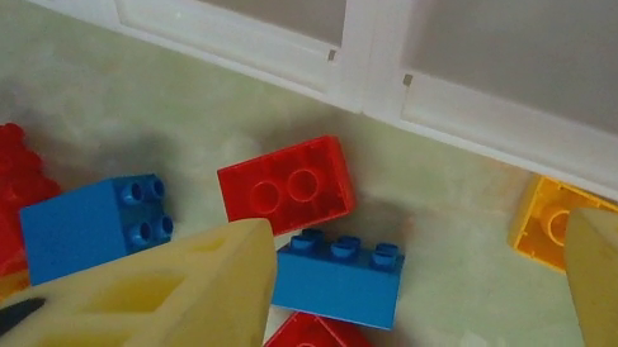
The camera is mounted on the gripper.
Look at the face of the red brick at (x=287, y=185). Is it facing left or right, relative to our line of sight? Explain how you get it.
Normal (right, down, forward): (-0.22, 0.04, -0.97)
Result: Left
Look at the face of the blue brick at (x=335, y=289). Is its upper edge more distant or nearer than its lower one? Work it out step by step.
Normal (right, down, forward): (-0.26, 0.09, -0.96)
Result: Nearer
